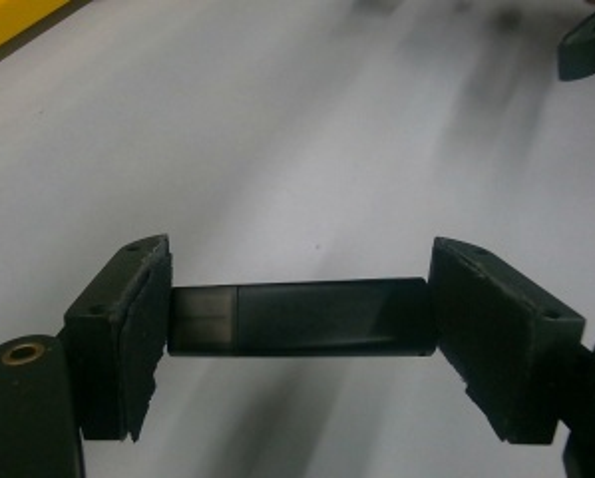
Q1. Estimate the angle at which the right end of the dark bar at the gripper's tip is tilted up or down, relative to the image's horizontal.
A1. 1 deg up

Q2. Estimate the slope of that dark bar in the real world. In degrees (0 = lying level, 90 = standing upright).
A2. 8 deg

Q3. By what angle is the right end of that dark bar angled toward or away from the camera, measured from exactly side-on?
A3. 4 deg away

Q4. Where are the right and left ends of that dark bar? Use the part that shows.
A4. (433,318) and (168,322)

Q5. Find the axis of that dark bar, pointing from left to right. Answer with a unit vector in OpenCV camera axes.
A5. (1.00, -0.02, 0.07)

